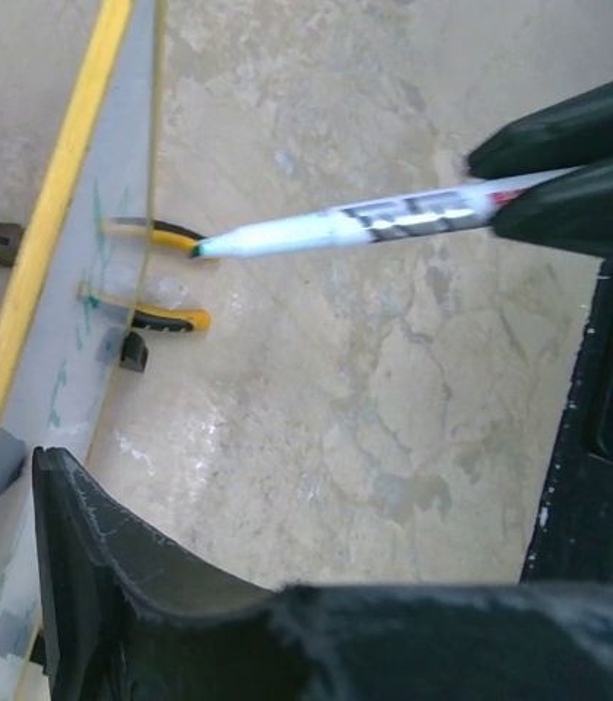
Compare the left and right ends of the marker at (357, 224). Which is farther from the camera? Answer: right
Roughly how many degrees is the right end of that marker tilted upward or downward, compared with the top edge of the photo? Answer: 10° up
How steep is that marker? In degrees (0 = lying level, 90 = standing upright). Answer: 23°
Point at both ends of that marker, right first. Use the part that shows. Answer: (574, 186) and (191, 252)
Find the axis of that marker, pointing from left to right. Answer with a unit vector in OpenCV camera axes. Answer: x=0.98, y=-0.13, z=0.16
